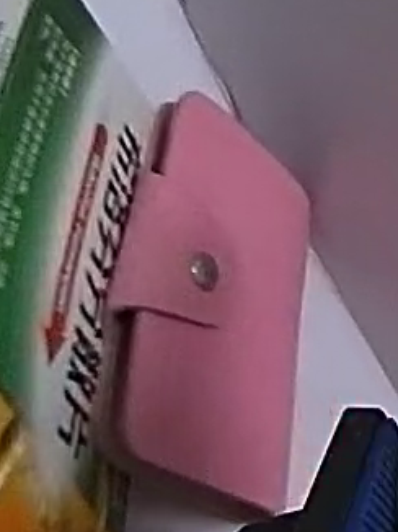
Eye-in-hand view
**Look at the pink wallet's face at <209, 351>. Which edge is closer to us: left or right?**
Left.

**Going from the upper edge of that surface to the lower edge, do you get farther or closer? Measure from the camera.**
Closer.

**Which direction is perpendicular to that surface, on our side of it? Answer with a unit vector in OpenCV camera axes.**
x=0.72, y=-0.18, z=-0.67

